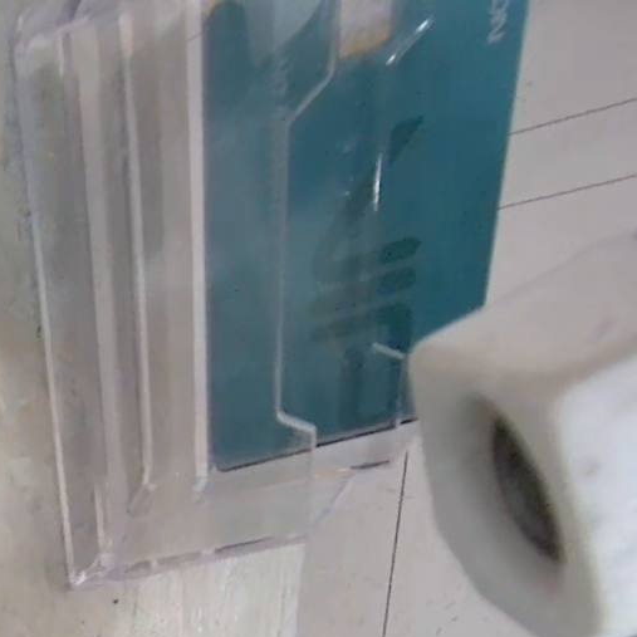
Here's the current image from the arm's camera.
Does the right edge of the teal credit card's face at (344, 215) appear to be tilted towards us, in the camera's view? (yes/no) No.
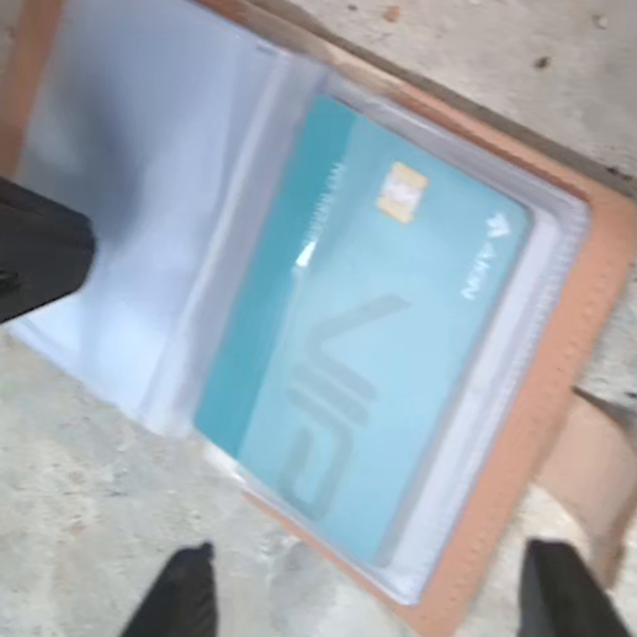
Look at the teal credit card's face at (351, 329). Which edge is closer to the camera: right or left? The right edge.
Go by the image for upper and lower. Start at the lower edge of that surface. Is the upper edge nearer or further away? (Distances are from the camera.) Nearer.
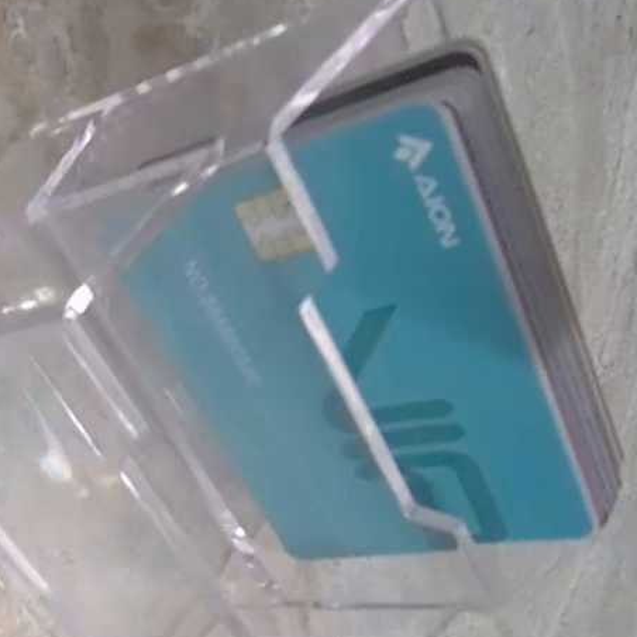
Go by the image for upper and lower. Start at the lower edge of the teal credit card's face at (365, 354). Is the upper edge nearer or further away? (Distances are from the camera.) Nearer.
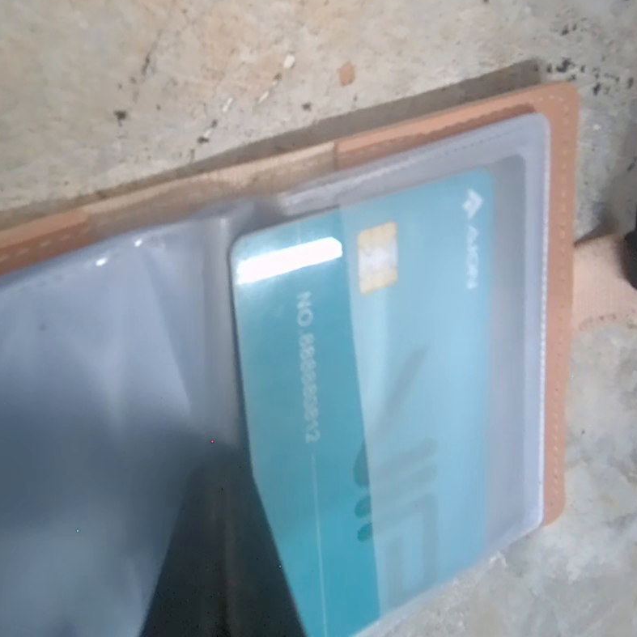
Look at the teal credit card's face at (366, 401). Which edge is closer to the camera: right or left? The left edge.
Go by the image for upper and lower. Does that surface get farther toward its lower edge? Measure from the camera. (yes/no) Yes.
